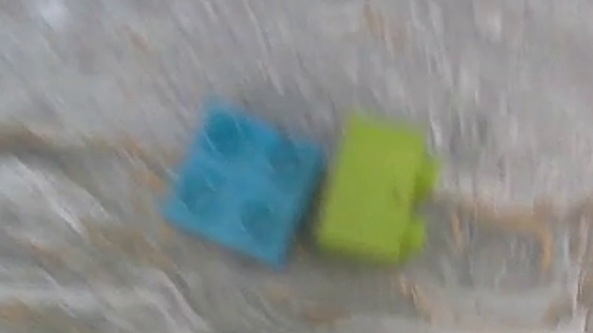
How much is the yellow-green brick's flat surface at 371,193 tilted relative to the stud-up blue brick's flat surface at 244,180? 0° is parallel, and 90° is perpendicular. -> 3 degrees.
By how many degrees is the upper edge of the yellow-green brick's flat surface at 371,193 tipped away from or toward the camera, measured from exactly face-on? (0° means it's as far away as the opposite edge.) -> 13 degrees away from the camera.
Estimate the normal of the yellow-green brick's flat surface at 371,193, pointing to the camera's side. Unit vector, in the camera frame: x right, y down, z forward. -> x=-0.06, y=-0.26, z=-0.96
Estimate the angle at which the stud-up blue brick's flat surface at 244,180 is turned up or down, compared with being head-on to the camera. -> 12 degrees up.
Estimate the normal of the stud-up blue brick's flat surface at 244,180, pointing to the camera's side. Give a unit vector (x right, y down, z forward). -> x=-0.04, y=-0.22, z=-0.97
